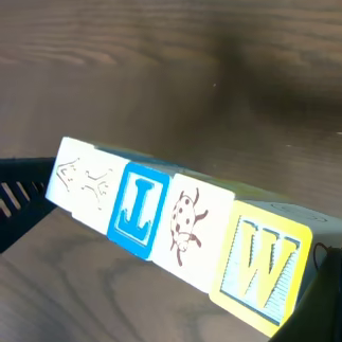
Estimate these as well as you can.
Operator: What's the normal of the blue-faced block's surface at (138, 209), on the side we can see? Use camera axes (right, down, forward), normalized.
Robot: [-0.79, -0.14, -0.60]
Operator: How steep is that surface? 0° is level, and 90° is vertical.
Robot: 3 deg
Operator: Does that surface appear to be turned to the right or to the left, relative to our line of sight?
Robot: left
